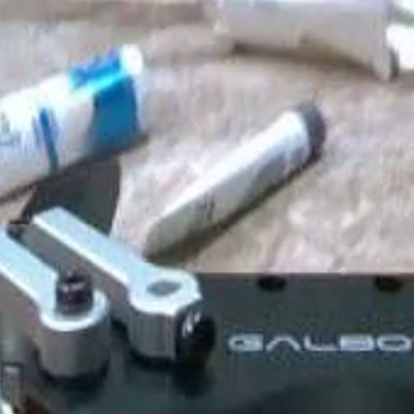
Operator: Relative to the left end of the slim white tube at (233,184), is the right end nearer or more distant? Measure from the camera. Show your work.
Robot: Ends: right (322,120); left (140,251)
Axis, left to right (right, down, forward): (0.77, -0.40, 0.49)
Result: more distant
